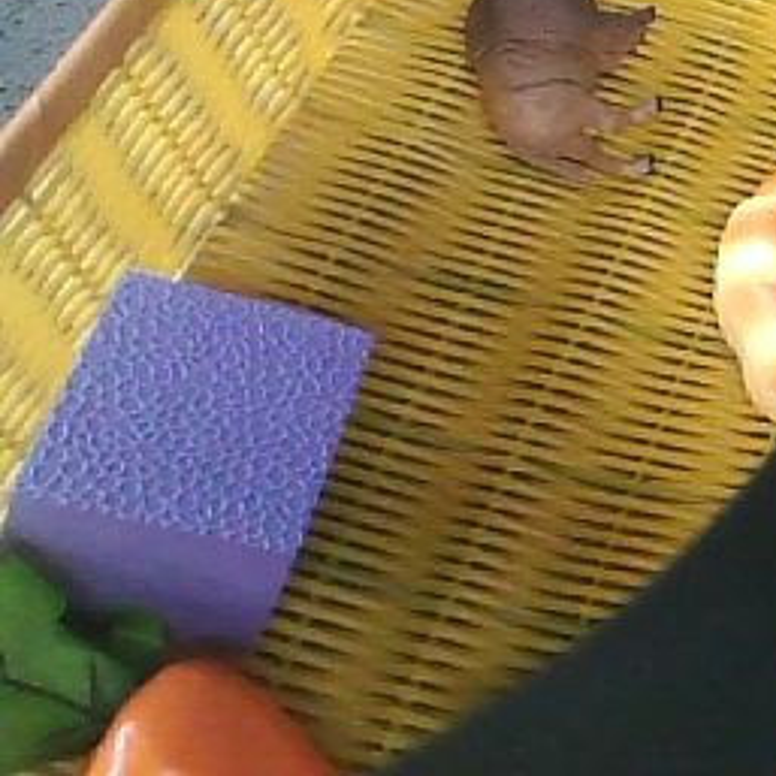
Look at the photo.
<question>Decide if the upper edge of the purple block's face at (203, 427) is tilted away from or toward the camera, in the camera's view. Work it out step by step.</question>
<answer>Normal (right, down, forward): (0.17, -0.47, -0.87)
Result: Away from the camera.</answer>
